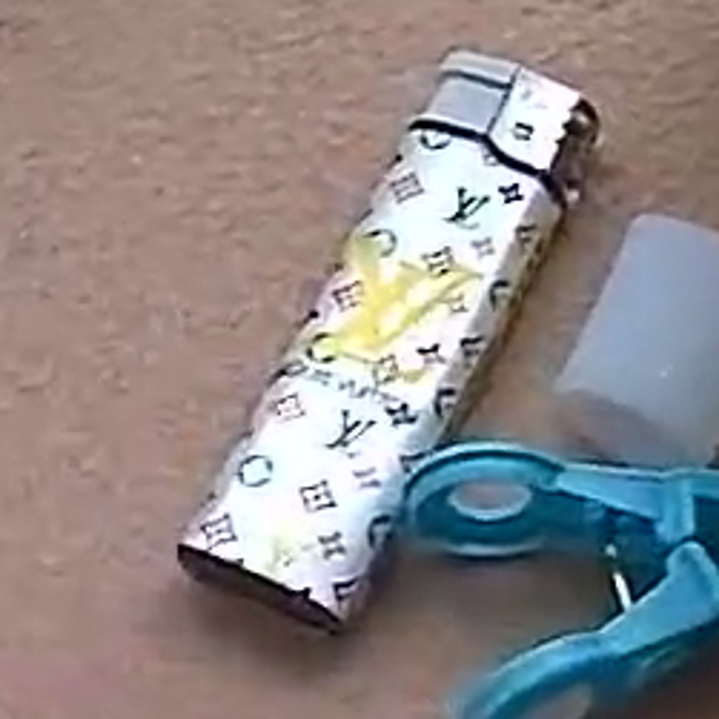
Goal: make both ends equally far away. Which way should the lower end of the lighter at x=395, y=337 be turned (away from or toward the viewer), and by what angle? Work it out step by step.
Ends: lower x=252, y=606; upper x=528, y=64
Axis, upper to lower (right, down, forward): (-0.43, 0.79, -0.45)
Result: turn it away from the viewer by 29 degrees
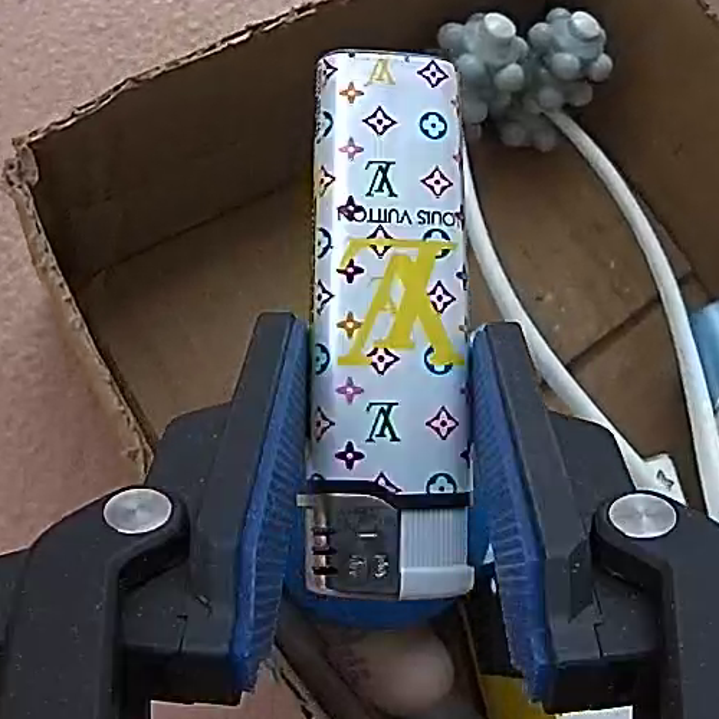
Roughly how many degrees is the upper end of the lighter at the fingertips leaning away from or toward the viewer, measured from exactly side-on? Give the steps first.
Ends: upper x=384, y=50; lower x=396, y=624
Axis, lower to upper (right, down, forward): (-0.01, -0.99, 0.11)
Result: away by 8 degrees
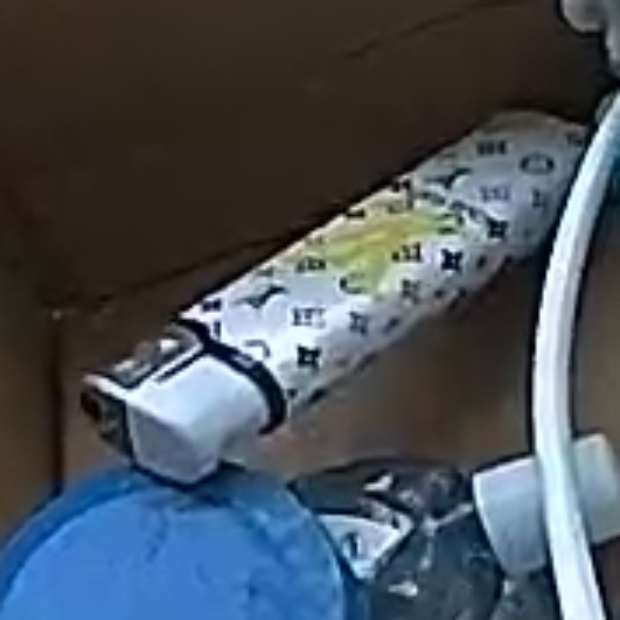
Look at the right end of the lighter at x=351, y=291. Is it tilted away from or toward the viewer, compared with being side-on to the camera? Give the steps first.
Ends: right x=583, y=132; left x=120, y=450
Axis, left to right (right, down, forward): (0.70, -0.48, 0.52)
Result: away
